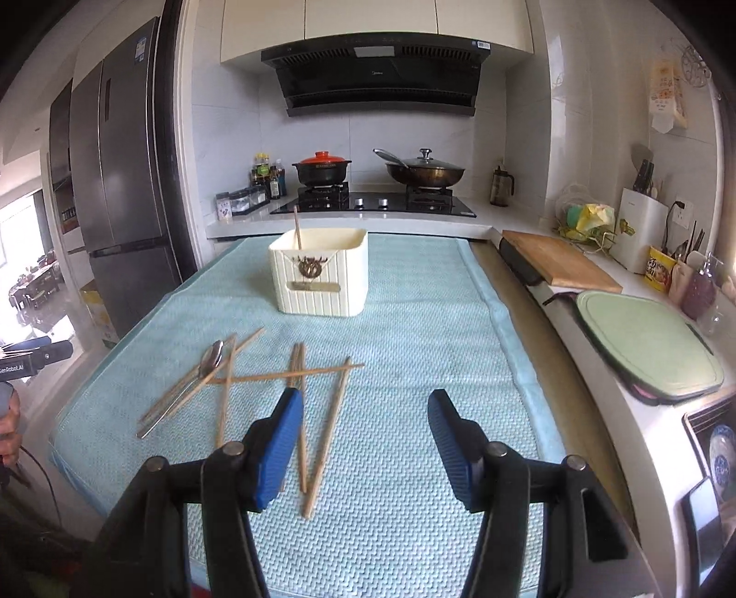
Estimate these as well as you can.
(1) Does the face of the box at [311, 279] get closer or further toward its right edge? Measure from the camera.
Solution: closer
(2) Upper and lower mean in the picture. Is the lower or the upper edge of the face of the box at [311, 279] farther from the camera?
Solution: lower
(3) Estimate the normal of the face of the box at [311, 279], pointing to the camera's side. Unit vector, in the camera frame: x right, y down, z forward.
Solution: x=-0.12, y=0.51, z=-0.85
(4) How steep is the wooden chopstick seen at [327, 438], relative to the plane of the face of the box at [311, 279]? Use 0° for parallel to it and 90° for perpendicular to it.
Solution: 88°
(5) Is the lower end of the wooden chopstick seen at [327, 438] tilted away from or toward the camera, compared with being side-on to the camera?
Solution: toward
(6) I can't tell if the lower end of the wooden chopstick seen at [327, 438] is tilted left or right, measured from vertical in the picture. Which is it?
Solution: left
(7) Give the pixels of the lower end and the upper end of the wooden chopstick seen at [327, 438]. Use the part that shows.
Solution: [306, 518] and [349, 357]
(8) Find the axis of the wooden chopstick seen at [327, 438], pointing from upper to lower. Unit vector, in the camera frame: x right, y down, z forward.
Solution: x=-0.12, y=0.48, z=-0.87
